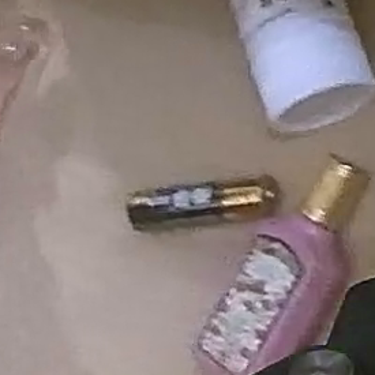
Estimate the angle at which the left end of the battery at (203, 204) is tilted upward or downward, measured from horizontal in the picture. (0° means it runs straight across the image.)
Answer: 6° downward
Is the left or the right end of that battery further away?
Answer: the left end
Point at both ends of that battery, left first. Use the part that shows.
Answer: (125, 211) and (282, 196)
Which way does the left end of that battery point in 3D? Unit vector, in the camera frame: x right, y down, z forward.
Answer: (-0.85, 0.10, 0.52)
